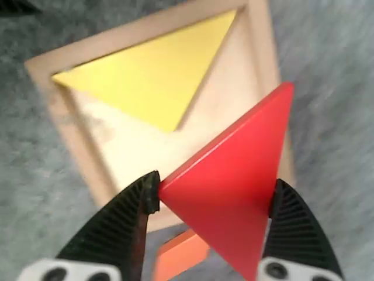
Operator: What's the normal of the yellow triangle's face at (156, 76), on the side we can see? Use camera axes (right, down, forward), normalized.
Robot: [0.07, 0.36, -0.93]
